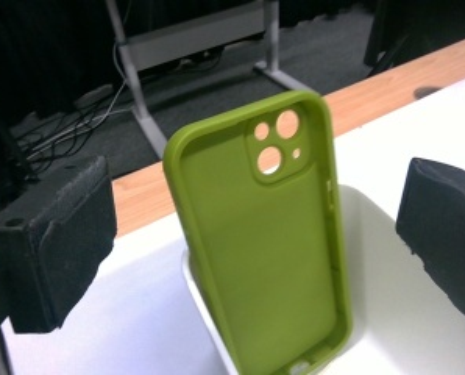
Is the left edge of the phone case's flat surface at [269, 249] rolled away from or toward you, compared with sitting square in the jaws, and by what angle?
25 degrees toward me
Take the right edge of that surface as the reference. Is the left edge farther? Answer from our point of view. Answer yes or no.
no
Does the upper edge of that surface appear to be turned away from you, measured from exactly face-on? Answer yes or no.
no
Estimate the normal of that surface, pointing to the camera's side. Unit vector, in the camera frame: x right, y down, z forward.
(0.43, 0.26, -0.87)
